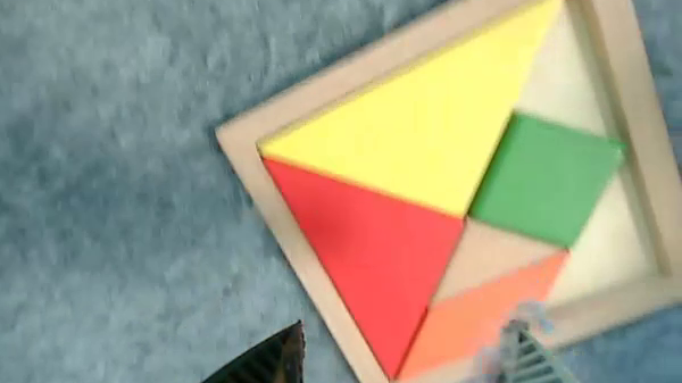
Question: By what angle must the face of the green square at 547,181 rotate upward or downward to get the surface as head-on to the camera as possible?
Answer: turn it up by 15 degrees

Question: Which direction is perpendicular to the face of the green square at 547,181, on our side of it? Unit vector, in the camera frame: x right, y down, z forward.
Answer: (-0.01, 0.26, -0.97)

